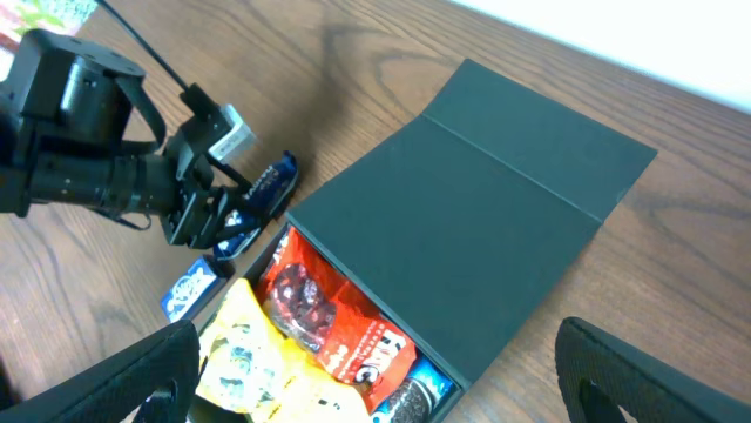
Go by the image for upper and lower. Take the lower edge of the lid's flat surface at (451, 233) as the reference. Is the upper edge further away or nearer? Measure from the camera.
Further away
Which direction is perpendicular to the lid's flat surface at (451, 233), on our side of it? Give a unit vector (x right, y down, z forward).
[-0.03, -0.57, -0.82]
